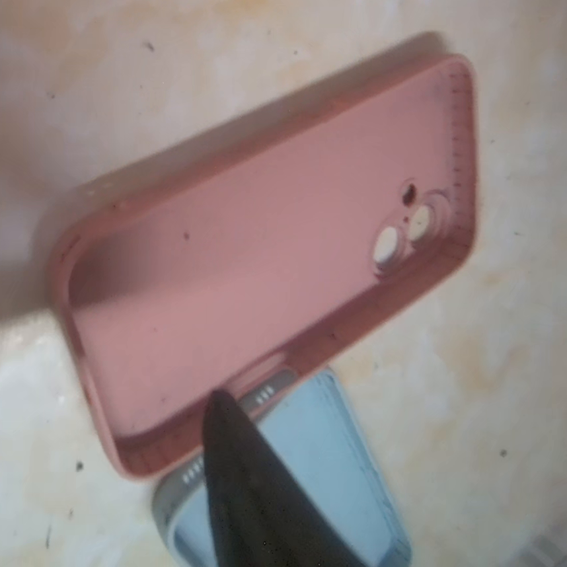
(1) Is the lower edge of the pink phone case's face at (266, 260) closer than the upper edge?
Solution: no
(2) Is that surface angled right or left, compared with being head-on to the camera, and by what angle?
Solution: 46° right
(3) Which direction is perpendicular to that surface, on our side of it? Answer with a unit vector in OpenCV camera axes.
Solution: x=0.69, y=0.39, z=-0.61
